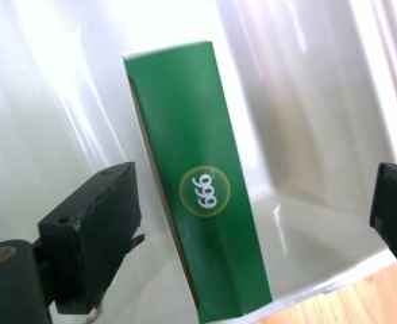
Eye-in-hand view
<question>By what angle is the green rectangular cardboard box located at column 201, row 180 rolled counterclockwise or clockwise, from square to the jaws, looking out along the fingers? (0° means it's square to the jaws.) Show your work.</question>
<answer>Ends: upper column 168, row 48; lower column 237, row 316
Axis, lower to upper (right, down, forward): (-0.24, -0.96, -0.15)
Fingers: (0.10, -0.31, 0.95)
Result: counterclockwise by 13 degrees</answer>
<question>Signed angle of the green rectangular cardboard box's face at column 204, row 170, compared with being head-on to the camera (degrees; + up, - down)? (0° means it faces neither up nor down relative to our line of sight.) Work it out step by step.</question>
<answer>Normal (right, down, forward): (-0.06, 0.16, -0.99)
Result: -11</answer>
